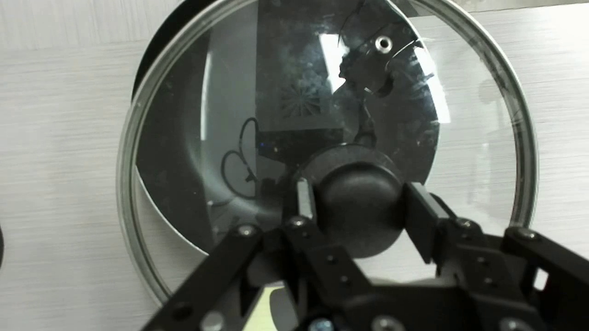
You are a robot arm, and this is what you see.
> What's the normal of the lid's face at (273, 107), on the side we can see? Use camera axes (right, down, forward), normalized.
[0.00, 0.18, -0.98]
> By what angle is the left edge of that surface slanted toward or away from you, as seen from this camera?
4° away from me
